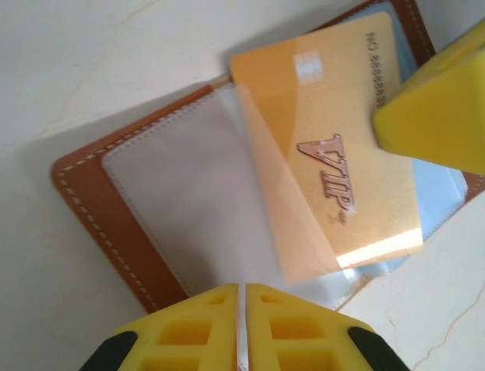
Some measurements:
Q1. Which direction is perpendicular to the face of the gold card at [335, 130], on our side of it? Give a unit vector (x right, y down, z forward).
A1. (-0.05, 0.18, -0.98)

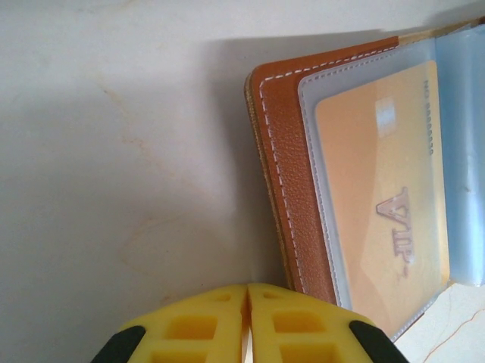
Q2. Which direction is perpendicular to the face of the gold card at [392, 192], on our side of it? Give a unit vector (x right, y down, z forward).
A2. (0.53, 0.10, -0.84)

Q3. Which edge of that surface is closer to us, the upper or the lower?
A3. Upper.

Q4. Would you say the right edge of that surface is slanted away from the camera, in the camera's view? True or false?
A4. True.

